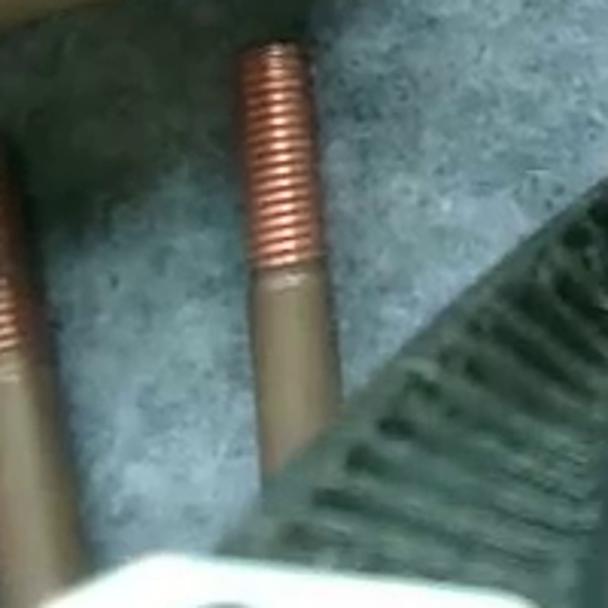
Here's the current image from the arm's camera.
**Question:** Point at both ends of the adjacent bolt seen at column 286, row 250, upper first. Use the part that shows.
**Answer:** column 268, row 44 and column 304, row 467

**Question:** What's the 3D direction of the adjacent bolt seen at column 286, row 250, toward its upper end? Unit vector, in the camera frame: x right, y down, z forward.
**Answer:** (-0.13, -0.99, 0.00)

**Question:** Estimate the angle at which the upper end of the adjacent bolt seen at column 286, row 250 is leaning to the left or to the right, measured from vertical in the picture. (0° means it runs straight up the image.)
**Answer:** Left by 5 degrees.

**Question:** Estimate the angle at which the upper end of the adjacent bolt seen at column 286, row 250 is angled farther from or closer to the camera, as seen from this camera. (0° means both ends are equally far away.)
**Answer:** Farther by 2 degrees.

